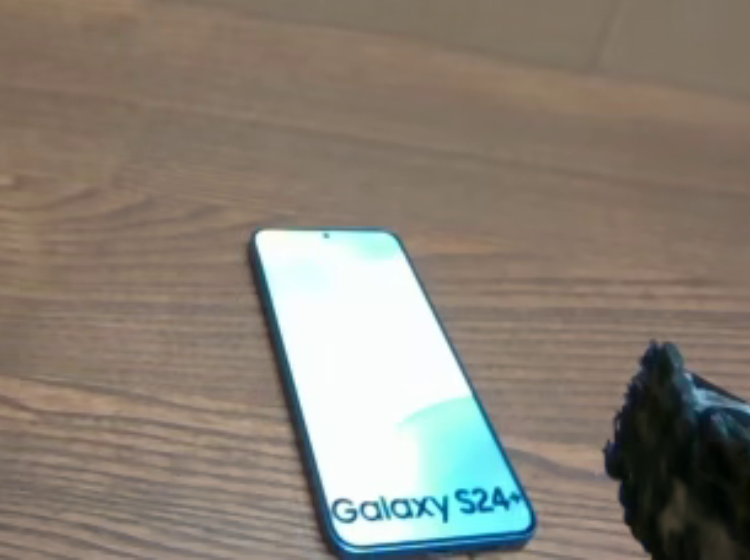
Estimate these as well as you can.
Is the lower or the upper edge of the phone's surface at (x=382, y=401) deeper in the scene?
The upper edge
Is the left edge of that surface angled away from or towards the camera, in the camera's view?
Towards the camera
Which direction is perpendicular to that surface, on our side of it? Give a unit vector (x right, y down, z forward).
(0.26, -0.70, -0.66)
